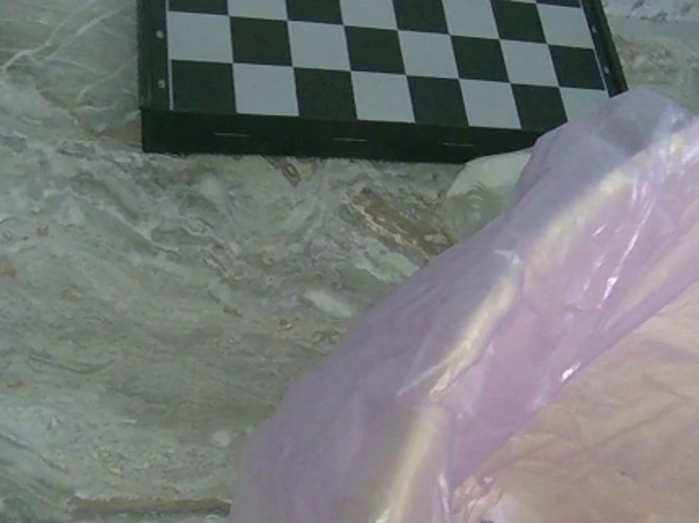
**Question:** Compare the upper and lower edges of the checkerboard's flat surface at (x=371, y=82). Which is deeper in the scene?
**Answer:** Upper.

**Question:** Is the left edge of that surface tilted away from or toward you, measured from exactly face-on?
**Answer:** Toward.

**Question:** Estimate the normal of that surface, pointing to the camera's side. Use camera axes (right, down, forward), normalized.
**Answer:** [0.25, -0.48, -0.84]

